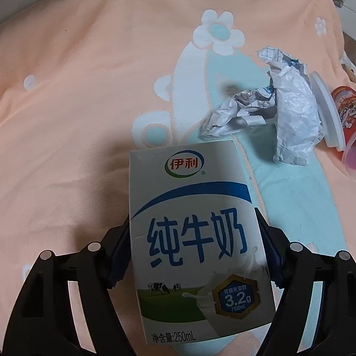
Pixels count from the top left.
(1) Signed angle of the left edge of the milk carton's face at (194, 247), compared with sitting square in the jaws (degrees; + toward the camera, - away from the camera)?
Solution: -1
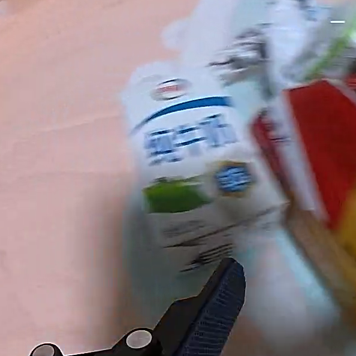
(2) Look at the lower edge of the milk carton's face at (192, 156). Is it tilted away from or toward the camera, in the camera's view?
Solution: toward
